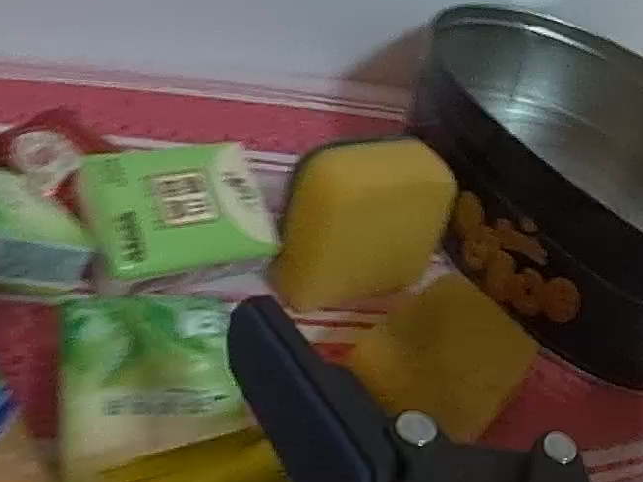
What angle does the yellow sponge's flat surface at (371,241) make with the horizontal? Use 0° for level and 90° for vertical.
83°
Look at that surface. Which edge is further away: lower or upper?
lower
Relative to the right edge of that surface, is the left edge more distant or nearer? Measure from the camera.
nearer
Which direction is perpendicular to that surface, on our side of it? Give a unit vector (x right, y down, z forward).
x=0.44, y=0.60, z=-0.67
